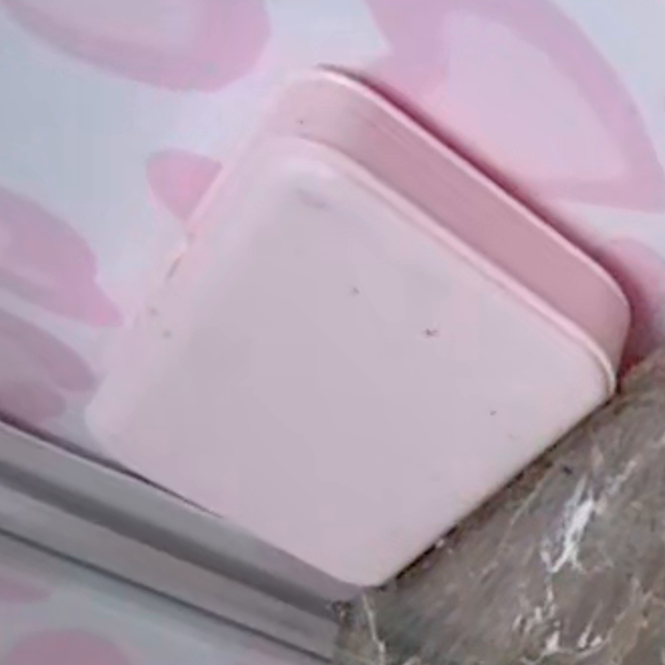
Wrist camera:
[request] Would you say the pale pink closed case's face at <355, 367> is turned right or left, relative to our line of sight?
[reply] left
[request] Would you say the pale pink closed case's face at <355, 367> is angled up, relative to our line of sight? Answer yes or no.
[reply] no
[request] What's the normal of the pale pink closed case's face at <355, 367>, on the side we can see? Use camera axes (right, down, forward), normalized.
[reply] (-0.31, 0.79, -0.53)
